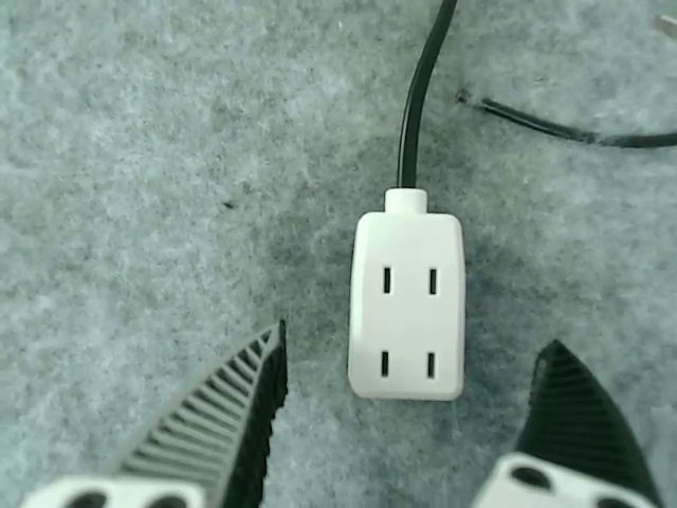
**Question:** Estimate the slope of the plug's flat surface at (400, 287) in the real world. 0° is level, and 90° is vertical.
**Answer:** 10 degrees

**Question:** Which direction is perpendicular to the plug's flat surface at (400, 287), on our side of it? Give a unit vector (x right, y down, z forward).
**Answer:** (-0.08, -0.19, -0.98)

